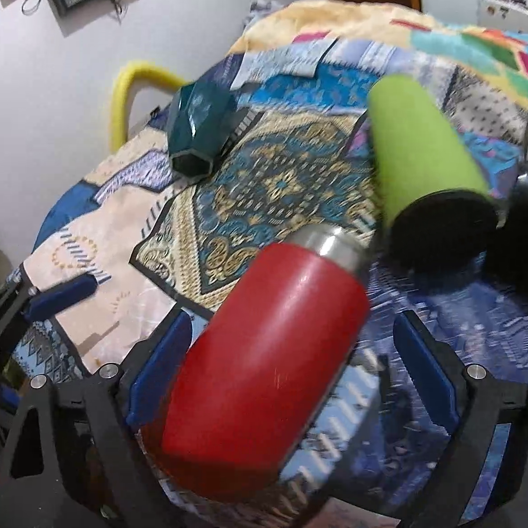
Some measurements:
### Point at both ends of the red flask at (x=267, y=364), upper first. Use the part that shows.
(x=338, y=227) and (x=191, y=492)

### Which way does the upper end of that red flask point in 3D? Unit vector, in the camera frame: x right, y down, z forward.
x=0.49, y=-0.82, z=0.30

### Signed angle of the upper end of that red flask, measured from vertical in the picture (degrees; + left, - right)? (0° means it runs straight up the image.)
-29

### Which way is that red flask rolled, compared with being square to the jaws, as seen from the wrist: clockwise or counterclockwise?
clockwise

